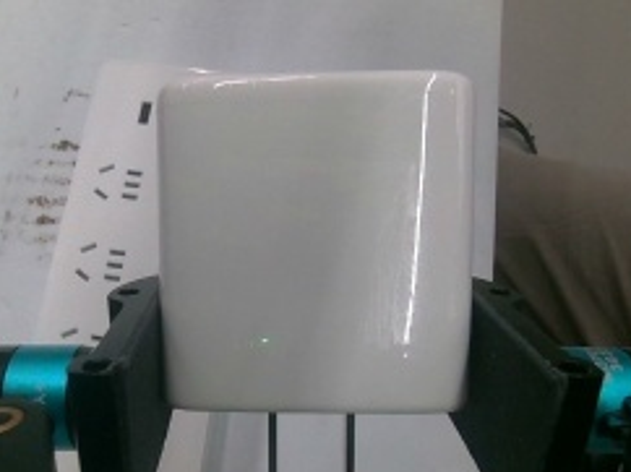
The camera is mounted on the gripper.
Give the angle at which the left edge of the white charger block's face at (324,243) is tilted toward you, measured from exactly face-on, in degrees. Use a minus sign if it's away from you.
3
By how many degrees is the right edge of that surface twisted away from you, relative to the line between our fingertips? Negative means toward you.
-3
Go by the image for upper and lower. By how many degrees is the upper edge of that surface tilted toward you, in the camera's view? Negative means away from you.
0
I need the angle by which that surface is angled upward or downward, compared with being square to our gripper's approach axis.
up by 11°
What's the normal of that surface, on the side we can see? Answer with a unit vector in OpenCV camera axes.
x=0.04, y=-0.02, z=-1.00
